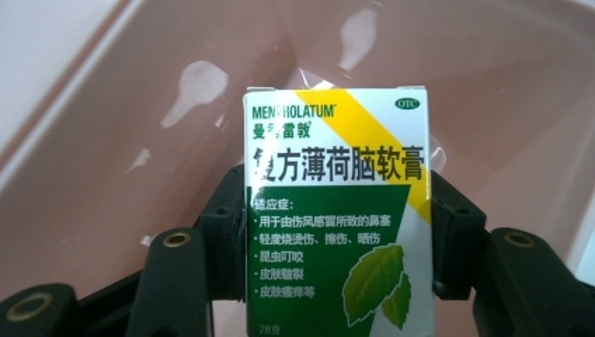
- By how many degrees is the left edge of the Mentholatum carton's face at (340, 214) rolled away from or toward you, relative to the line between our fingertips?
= away from me by 2°
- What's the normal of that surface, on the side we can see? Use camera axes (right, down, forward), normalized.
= (-0.03, -0.07, -1.00)
